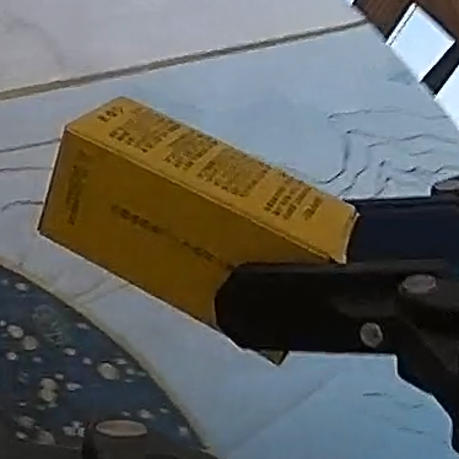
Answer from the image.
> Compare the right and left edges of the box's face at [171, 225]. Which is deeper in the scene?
The left edge
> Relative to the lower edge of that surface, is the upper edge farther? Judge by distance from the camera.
No
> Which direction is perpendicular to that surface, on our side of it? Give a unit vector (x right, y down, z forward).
(-0.34, 0.43, -0.84)
